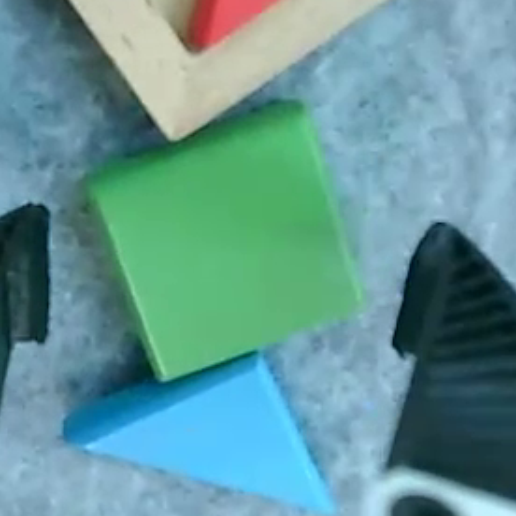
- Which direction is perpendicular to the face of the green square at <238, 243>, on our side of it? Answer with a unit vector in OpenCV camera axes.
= x=0.24, y=0.44, z=-0.87
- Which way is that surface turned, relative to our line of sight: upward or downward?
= downward
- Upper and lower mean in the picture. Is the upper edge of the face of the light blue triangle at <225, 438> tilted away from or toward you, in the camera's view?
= toward me
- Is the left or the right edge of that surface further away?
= the right edge
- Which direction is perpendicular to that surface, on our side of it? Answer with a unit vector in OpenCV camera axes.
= x=0.25, y=0.47, z=-0.85
